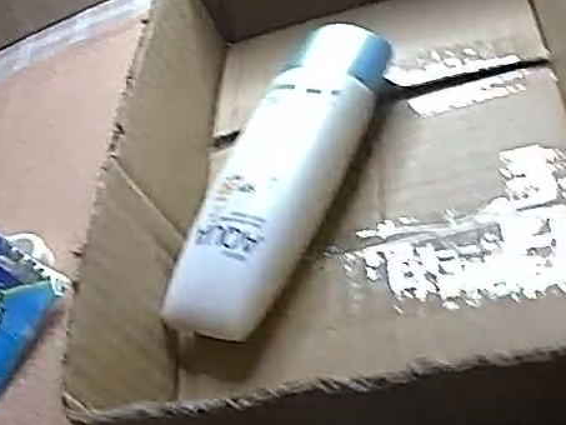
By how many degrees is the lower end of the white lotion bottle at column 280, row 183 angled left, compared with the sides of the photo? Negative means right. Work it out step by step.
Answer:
Ends: lower column 197, row 341; upper column 367, row 28
Result: 29
